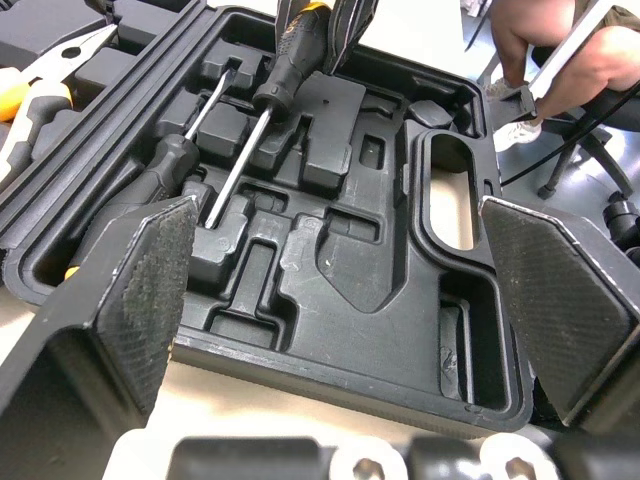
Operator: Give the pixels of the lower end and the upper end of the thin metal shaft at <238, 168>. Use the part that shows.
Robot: <207, 227> and <270, 107>
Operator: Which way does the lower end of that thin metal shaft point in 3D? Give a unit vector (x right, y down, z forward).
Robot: (-0.31, 0.84, -0.45)
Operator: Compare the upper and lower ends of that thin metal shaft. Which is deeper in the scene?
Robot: upper
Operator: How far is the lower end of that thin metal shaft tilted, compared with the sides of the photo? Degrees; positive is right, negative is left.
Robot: -28
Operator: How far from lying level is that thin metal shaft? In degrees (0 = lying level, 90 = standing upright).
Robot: 17°
